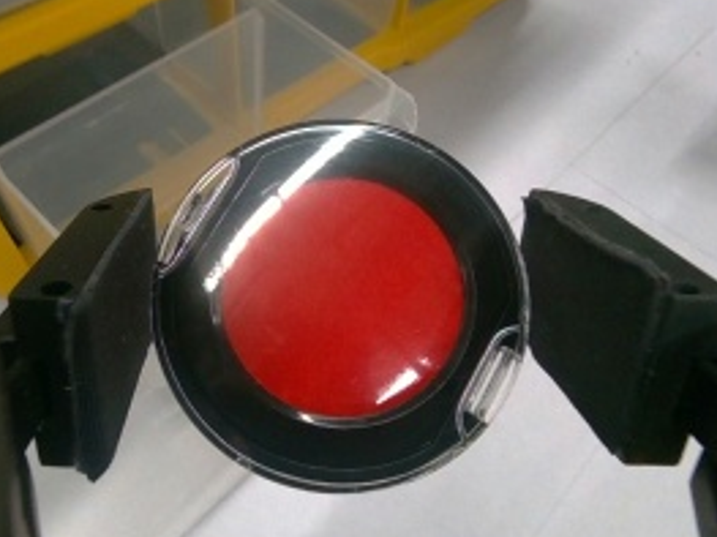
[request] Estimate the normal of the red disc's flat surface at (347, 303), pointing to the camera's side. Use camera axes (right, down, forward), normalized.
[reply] [0.11, -0.20, -0.97]
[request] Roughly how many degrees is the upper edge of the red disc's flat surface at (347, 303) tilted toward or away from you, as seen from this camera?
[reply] away by 8°
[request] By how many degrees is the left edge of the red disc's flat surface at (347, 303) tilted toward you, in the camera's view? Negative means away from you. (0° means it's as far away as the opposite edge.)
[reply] 5
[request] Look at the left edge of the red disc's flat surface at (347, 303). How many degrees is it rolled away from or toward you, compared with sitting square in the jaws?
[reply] toward by 1°
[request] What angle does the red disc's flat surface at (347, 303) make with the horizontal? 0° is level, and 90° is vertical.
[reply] 22°
